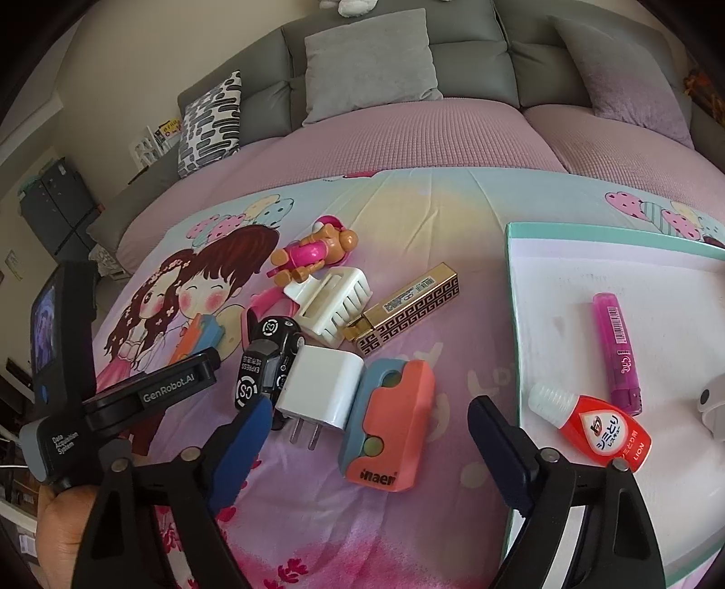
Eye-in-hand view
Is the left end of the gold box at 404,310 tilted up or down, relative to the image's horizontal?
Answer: Down.
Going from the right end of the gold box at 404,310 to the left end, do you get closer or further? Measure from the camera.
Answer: Closer.
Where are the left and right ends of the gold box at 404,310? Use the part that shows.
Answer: 349,345 and 457,274
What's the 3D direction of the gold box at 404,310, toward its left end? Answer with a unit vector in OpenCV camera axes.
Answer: [-0.84, 0.53, -0.10]
